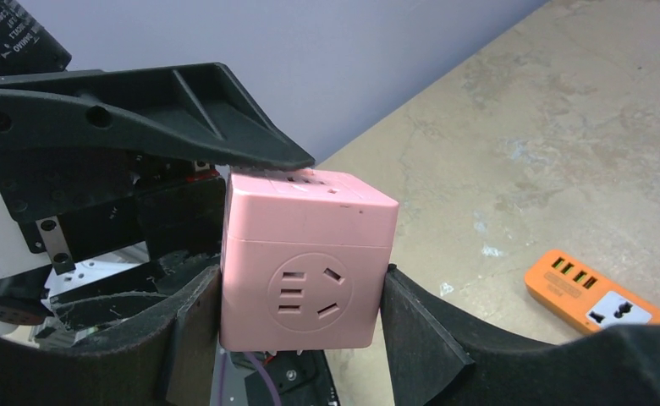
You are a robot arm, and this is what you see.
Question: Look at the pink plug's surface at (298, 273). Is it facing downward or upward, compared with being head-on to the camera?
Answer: Down.

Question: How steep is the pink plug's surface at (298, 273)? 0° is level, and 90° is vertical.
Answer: 65 deg.

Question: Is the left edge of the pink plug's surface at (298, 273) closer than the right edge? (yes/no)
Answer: Yes.

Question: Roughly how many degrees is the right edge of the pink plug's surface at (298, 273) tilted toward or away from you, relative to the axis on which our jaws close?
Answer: 11 deg away.

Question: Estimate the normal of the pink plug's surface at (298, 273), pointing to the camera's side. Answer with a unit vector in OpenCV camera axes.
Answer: [0.25, 0.21, -0.95]

